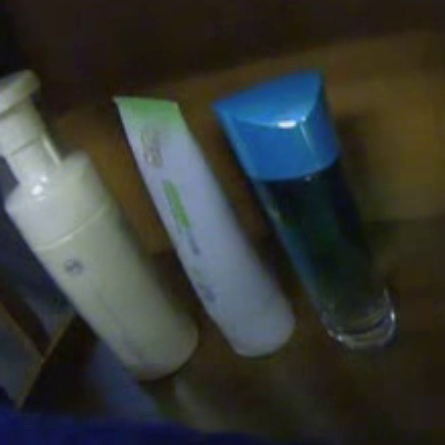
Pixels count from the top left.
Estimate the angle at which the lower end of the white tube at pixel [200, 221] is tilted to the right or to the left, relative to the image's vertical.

27 degrees to the right

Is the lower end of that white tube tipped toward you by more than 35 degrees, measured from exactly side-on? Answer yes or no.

no

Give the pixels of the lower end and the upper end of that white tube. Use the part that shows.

[274, 353] and [139, 87]

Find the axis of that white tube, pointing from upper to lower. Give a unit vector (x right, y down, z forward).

[0.39, 0.82, 0.42]

